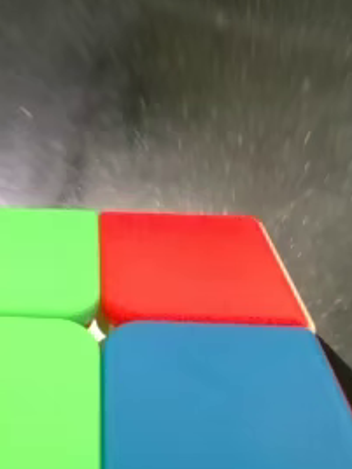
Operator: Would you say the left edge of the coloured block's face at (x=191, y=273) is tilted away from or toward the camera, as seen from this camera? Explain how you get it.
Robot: Normal (right, down, forward): [0.10, -0.80, -0.59]
Result: toward
